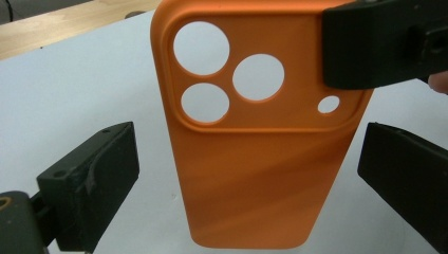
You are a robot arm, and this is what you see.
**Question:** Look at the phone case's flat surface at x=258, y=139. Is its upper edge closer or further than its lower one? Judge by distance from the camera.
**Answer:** Closer.

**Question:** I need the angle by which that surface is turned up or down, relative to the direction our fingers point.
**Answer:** Down by 20 degrees.

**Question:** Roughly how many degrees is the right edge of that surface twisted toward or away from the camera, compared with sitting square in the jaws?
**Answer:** Toward the camera by 2 degrees.

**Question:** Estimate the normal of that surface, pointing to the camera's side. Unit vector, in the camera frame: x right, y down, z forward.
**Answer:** (-0.03, 0.61, -0.80)

